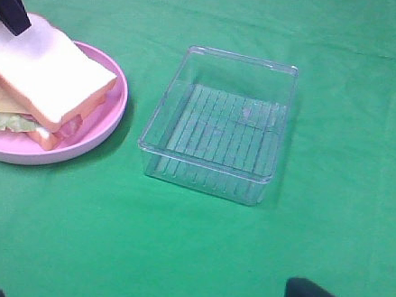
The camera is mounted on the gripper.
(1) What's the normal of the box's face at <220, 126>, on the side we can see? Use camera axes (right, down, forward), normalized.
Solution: x=0.13, y=-0.71, z=-0.69
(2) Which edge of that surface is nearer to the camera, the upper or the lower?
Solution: The lower edge.
